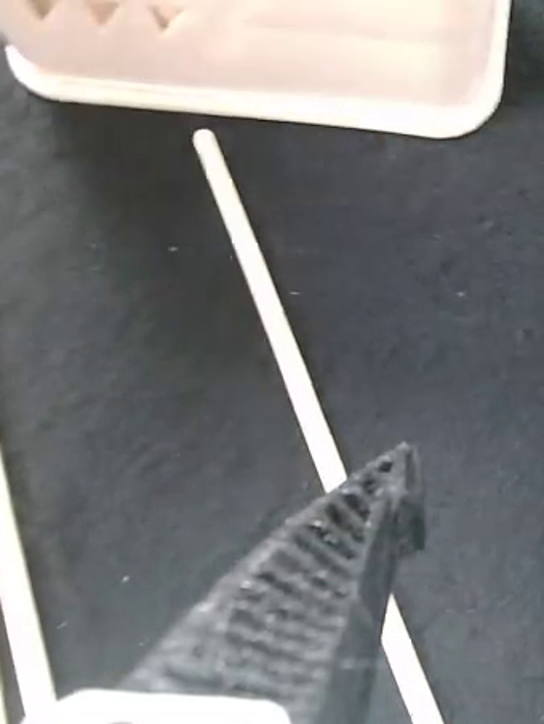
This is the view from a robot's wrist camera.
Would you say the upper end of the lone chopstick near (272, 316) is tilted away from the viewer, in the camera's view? yes
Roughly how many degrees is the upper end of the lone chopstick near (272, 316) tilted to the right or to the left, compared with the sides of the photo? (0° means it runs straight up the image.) to the left by 21 degrees
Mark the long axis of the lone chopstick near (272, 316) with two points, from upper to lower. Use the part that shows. (201, 129) and (337, 487)
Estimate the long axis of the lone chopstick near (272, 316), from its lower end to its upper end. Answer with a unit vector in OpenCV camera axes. [-0.31, -0.88, 0.34]
